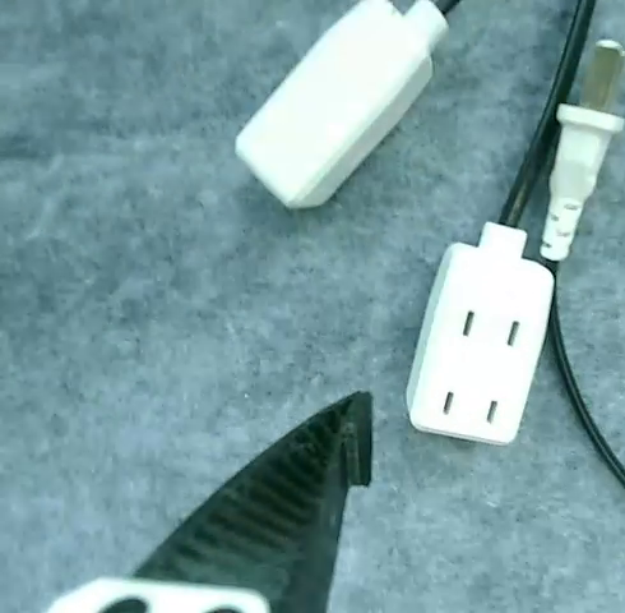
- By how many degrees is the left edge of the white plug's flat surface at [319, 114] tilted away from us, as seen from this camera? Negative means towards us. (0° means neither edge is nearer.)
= 15
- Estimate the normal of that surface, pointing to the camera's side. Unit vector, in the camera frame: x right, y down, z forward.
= (-0.28, 0.10, -0.96)
